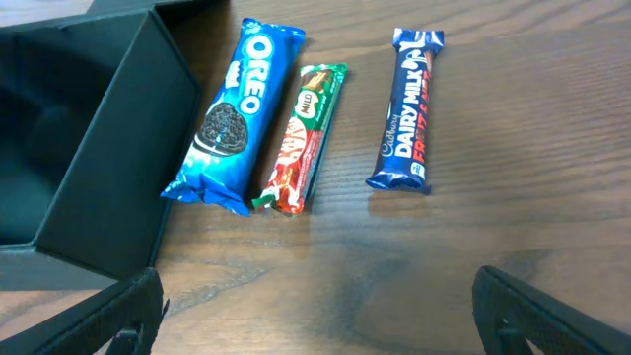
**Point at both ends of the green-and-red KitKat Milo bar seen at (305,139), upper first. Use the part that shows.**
(329,59) and (281,215)

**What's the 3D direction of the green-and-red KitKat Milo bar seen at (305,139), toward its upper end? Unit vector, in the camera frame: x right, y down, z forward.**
[0.23, -0.85, 0.48]

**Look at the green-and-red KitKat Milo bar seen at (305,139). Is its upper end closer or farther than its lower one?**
farther

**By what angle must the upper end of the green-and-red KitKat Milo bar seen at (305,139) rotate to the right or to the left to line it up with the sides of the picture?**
turn it 17 deg left

